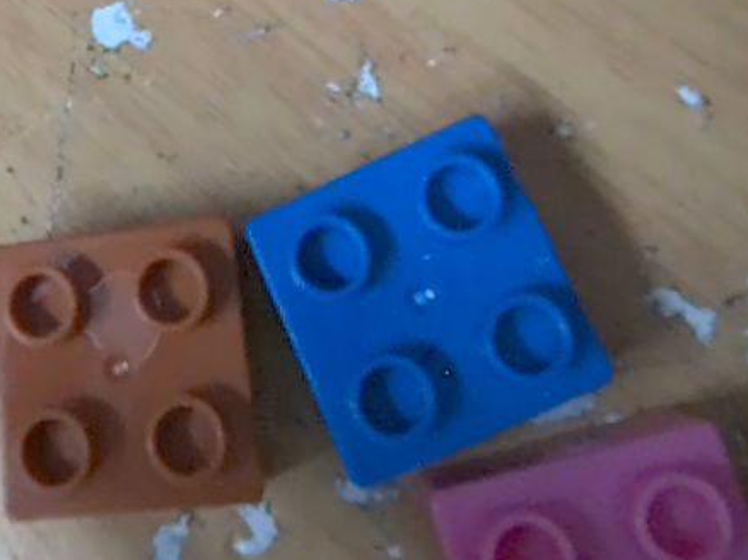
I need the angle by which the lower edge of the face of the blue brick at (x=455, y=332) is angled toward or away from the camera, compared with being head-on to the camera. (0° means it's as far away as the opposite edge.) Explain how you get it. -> Normal (right, down, forward): x=0.05, y=-0.06, z=-1.00
Result: 1 degree toward
